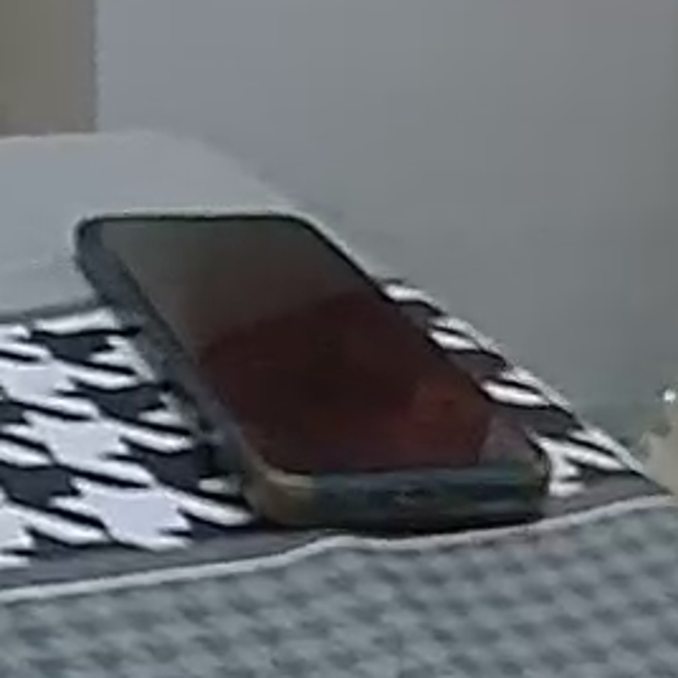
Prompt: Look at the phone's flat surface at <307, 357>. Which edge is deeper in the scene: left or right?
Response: right

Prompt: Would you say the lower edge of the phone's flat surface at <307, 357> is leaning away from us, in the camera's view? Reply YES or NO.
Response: NO

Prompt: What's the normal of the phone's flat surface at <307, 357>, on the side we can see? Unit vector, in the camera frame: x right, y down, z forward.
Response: x=0.13, y=-0.91, z=-0.38

